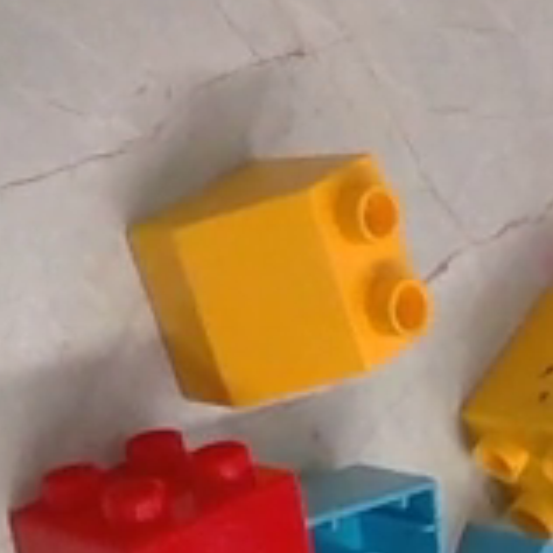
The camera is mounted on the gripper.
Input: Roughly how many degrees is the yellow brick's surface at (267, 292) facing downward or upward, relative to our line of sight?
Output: Down by 19°.
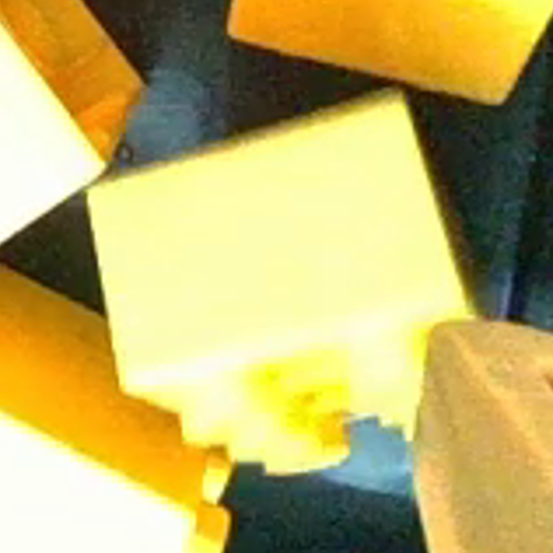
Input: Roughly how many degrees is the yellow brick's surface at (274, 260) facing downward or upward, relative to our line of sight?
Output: Up by 1°.
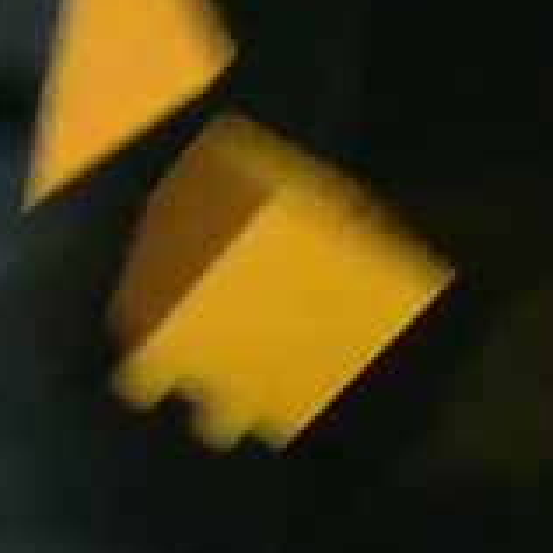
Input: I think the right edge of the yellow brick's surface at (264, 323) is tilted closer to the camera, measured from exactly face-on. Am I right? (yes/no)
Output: No.
